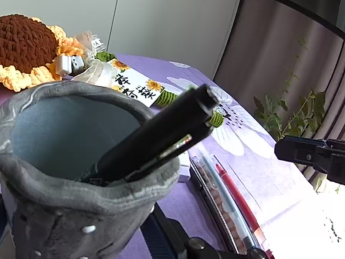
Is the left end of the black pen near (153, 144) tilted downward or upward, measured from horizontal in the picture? Down
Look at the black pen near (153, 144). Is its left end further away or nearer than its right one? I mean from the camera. Further away
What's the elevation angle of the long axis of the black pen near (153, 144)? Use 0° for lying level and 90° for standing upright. 58 degrees
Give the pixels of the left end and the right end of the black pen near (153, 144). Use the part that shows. (85, 187) and (218, 98)
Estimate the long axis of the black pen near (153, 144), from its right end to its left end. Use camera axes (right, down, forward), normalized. (-0.81, 0.54, 0.22)
